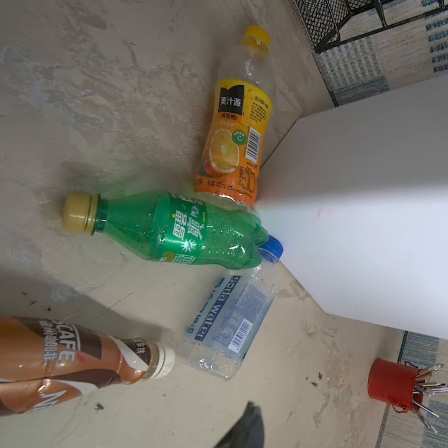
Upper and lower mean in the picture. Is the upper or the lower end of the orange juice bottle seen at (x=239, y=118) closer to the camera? The lower end.
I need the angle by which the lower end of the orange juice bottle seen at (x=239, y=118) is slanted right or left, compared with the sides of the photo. 9 deg left.
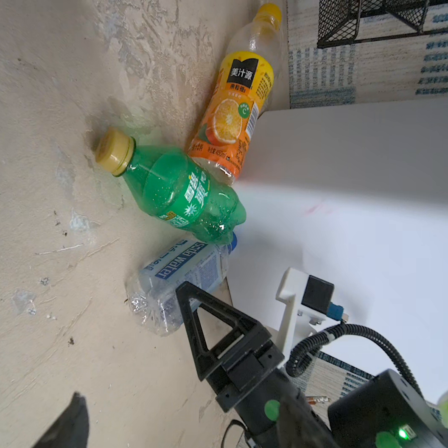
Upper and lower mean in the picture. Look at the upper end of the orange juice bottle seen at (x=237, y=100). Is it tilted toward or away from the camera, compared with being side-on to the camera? Away from the camera.
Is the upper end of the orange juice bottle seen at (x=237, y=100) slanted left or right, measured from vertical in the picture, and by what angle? 22 deg right.
